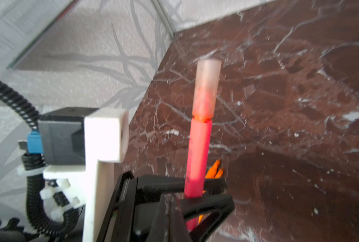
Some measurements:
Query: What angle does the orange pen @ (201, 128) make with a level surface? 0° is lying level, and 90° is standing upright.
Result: 34°
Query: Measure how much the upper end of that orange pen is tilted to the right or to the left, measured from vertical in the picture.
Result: Right by 8°
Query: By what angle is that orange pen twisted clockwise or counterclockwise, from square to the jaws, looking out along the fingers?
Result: CW by 5°
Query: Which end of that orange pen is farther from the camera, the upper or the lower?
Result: Lower
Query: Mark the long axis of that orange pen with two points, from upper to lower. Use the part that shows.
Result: (210, 58) and (191, 199)
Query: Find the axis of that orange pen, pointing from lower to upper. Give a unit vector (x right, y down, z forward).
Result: [0.11, -0.97, -0.21]
